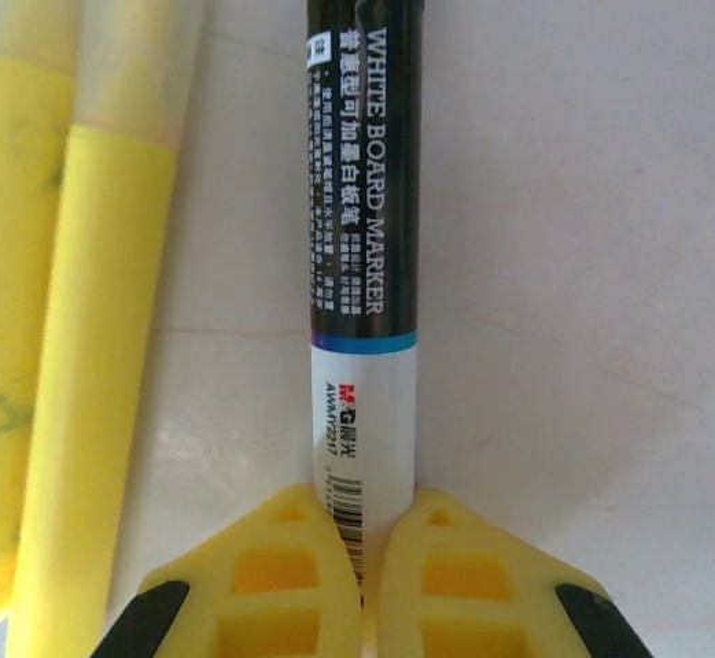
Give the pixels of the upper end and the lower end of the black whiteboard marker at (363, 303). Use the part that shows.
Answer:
(361, 0) and (365, 592)
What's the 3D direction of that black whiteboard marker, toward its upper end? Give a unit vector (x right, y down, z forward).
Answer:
(-0.01, -0.98, -0.21)
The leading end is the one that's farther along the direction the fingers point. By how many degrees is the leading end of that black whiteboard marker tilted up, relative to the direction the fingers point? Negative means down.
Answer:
75
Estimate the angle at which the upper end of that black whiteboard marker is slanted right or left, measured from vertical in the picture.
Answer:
0°
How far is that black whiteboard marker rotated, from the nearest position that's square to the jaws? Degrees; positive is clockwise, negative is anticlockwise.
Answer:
-1
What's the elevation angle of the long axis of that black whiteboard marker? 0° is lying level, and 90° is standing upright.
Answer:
0°
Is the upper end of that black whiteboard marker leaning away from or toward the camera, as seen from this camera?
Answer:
toward the camera
